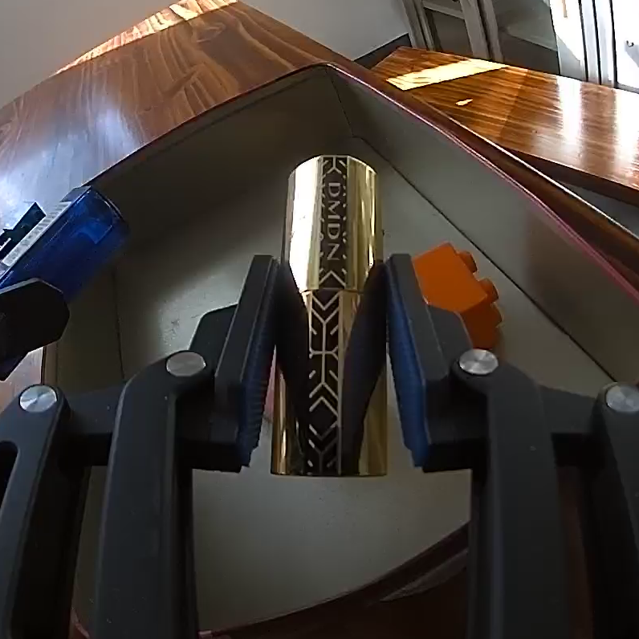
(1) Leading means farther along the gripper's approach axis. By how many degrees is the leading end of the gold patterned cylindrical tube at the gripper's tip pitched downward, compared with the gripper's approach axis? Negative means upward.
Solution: -37
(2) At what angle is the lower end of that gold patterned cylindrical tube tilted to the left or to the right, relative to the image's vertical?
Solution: 3° left
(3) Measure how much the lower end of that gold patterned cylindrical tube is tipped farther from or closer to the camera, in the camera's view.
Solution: 20° closer
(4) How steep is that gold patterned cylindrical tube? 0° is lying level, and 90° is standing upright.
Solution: 17°
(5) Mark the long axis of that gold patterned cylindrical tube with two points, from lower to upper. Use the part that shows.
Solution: column 323, row 476 and column 338, row 155
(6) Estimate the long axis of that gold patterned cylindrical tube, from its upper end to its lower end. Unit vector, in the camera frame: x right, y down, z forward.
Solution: x=-0.05, y=0.95, z=-0.30
